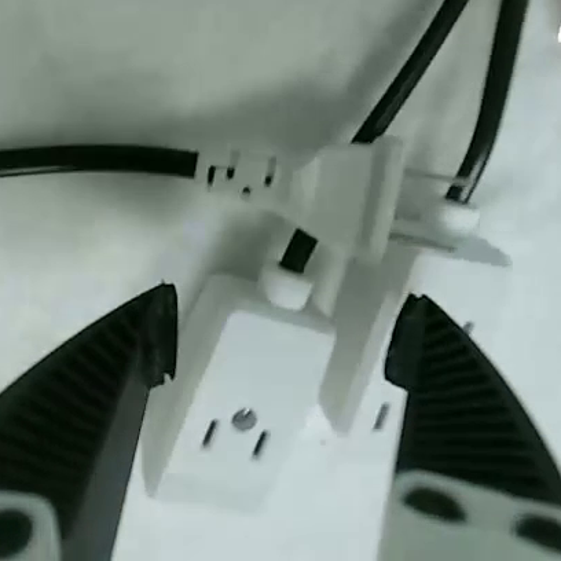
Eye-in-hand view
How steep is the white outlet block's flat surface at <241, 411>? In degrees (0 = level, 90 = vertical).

2 degrees.

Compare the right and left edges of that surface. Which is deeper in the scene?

Right.

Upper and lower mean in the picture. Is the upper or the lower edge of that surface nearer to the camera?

Upper.

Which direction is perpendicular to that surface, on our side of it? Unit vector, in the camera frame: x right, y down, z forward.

[0.35, 0.39, -0.85]

